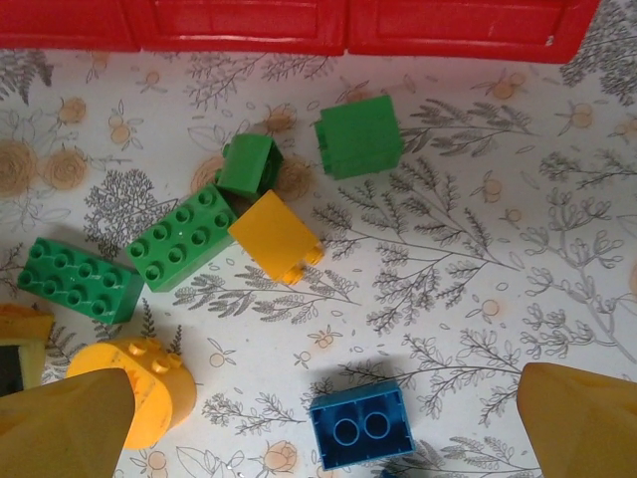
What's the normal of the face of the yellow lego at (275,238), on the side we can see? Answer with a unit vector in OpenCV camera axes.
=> x=-0.09, y=-0.12, z=-0.99
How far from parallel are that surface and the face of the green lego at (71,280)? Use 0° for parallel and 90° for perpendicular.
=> 3°
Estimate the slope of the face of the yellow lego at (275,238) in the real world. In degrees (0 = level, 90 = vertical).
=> 0°
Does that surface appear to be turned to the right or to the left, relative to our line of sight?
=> left
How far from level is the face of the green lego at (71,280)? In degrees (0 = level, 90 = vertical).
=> 4°
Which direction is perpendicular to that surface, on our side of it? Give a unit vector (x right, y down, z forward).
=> x=-0.05, y=-0.17, z=-0.98
